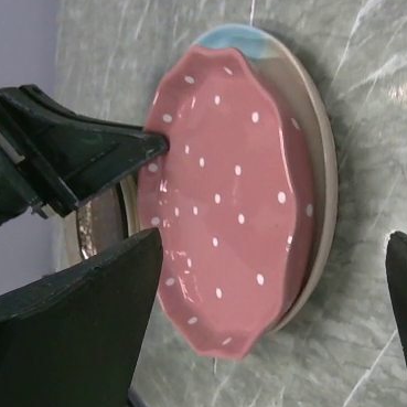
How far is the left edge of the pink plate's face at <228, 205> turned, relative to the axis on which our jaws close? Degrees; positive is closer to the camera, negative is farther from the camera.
-48
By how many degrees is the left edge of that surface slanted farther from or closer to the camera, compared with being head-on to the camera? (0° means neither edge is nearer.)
Farther by 57°
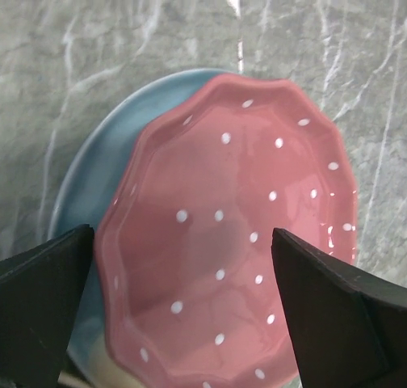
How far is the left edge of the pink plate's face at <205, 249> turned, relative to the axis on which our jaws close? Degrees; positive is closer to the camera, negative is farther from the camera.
34
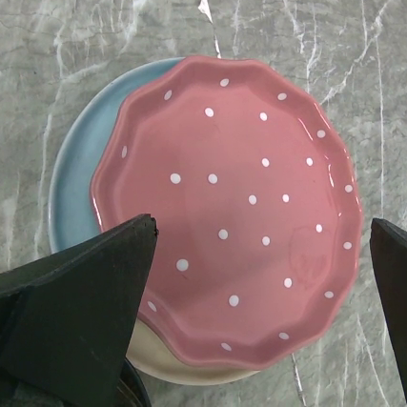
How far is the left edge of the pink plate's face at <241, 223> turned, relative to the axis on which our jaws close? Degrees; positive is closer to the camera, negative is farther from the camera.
38
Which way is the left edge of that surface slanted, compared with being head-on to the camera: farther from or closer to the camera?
Closer
